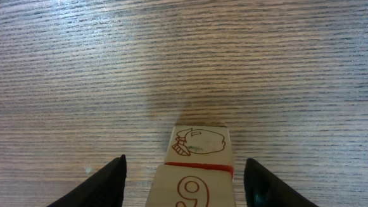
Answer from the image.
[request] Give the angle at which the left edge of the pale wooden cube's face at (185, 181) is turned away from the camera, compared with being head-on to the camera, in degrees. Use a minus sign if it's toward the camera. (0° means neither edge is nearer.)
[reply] 2
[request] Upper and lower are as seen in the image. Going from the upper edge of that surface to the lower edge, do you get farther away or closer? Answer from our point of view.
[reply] Closer.
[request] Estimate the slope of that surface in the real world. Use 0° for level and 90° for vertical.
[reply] 87 degrees.
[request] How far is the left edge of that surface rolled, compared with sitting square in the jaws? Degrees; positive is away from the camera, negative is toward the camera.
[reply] 2
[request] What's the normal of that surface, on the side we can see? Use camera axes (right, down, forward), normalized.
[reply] (-0.02, -0.89, -0.46)
